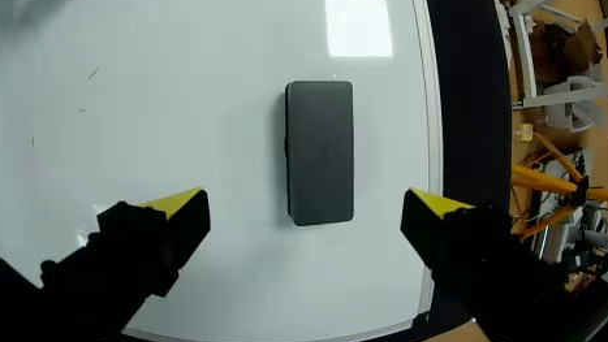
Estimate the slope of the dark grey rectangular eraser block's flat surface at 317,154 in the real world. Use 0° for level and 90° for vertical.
2 degrees
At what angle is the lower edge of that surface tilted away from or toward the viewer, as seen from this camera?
8 degrees away from the viewer
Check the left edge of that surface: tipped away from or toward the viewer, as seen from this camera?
Toward the viewer
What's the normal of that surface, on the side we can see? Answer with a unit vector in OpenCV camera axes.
x=0.11, y=0.20, z=-0.97
